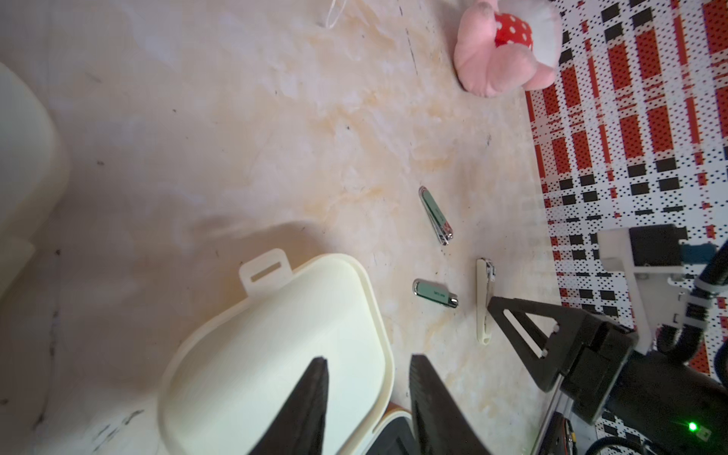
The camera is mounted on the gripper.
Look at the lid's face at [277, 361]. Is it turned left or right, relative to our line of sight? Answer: Right
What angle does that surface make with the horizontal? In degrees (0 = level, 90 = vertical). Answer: 3°
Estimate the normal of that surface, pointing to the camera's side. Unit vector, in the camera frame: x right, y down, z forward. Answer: x=0.63, y=-0.14, z=-0.77
